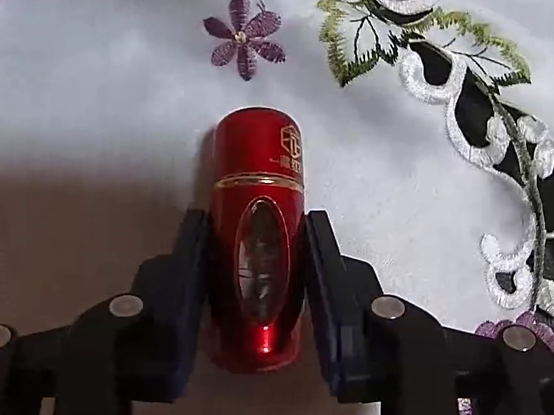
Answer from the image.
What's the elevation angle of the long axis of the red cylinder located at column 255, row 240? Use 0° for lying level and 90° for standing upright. 6 deg.
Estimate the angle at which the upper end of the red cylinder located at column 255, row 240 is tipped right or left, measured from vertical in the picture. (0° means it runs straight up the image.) 1 deg right.
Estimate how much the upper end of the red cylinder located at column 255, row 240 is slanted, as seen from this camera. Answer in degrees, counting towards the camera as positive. -5
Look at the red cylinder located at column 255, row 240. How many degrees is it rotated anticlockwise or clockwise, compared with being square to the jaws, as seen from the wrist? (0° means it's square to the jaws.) 1 deg clockwise.
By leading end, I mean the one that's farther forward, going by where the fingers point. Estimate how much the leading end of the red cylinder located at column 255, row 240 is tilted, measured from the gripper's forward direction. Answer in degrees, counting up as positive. 54
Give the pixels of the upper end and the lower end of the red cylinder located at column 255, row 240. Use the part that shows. column 256, row 107 and column 254, row 372
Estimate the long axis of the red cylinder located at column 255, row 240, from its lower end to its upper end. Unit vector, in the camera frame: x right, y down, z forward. (0.00, -0.99, 0.15)
